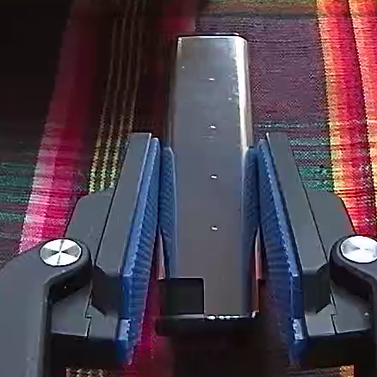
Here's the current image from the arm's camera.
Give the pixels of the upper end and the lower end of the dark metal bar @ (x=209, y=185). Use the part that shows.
(x=211, y=34) and (x=206, y=334)
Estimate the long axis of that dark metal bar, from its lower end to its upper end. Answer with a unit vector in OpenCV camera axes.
[0.03, -0.93, 0.37]
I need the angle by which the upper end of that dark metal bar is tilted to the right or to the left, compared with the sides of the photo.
1 deg right.
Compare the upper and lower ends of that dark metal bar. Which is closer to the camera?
Lower.
